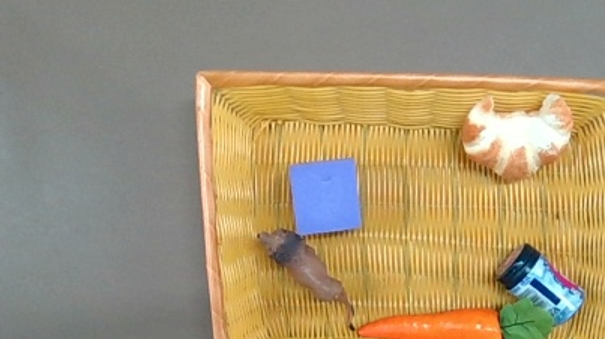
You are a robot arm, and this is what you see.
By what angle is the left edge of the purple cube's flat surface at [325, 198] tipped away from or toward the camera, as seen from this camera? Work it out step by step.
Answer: Normal (right, down, forward): (0.01, -0.01, -1.00)
Result: 2° toward the camera.
